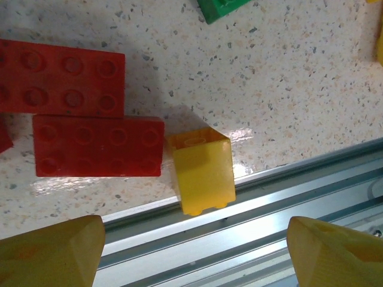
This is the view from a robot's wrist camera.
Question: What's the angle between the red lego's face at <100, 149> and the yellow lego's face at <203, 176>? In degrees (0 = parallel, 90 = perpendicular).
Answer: 2°

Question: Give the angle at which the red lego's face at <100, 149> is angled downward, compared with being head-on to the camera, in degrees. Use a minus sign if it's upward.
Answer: 16

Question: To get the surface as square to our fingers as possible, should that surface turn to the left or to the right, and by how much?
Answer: turn it 15° left

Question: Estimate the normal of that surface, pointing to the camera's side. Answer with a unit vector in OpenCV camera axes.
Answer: [0.23, 0.24, -0.94]

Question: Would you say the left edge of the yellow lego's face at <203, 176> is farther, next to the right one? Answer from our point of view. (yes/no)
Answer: no

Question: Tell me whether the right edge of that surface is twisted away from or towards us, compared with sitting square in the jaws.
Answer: away

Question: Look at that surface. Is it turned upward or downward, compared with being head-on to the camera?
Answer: down

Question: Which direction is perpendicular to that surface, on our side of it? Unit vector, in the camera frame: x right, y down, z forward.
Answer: [0.22, 0.21, -0.95]

